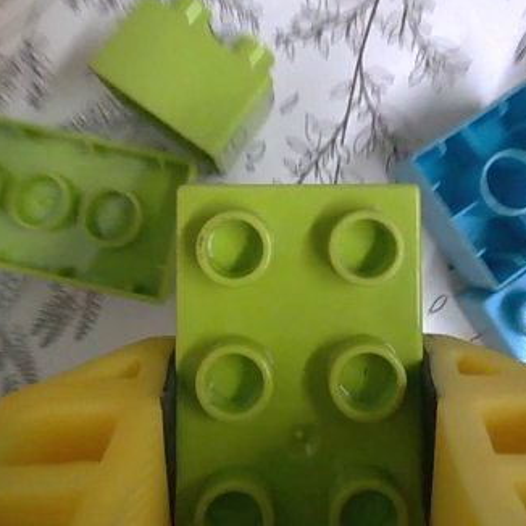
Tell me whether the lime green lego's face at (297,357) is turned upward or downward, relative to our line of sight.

down

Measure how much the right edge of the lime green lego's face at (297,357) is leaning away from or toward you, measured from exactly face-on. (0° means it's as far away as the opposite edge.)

away by 3 deg

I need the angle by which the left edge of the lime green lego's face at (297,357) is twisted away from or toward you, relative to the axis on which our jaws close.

toward by 3 deg

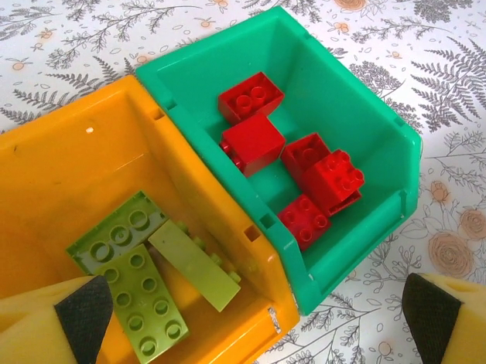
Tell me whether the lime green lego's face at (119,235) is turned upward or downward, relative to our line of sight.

up

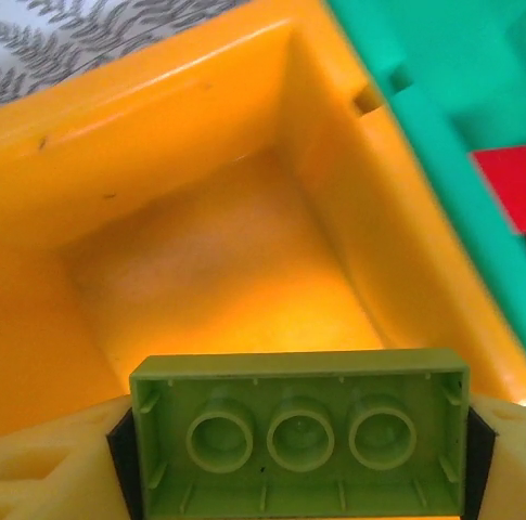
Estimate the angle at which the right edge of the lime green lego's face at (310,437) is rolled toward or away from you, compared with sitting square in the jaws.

toward by 1 deg

